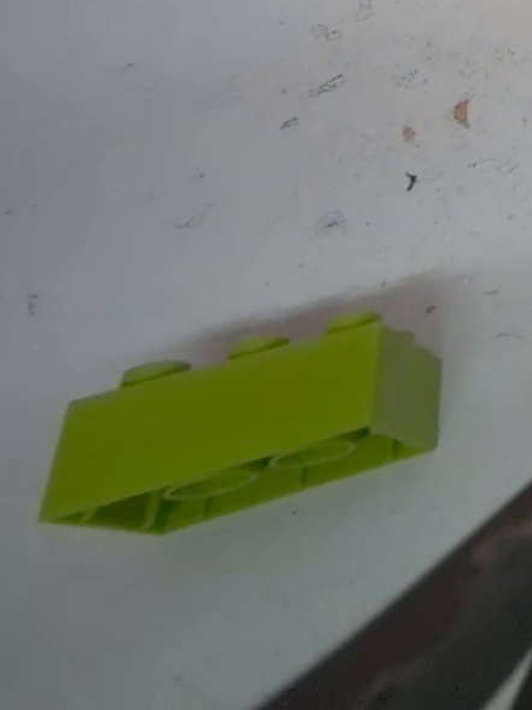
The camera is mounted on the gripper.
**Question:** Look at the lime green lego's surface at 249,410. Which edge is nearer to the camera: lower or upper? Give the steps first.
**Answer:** Normal (right, down, forward): (-0.44, -0.26, -0.86)
Result: the lower edge

